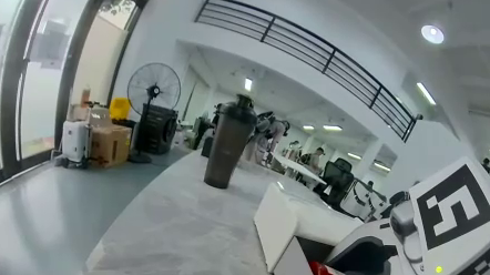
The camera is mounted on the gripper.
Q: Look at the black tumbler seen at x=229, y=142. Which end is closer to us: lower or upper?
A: Upper.
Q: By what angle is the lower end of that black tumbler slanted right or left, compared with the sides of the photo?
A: Left by 20°.
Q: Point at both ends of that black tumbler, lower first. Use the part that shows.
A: x=214, y=187 and x=247, y=96
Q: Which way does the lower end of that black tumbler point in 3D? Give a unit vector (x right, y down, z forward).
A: (-0.37, 0.92, 0.07)
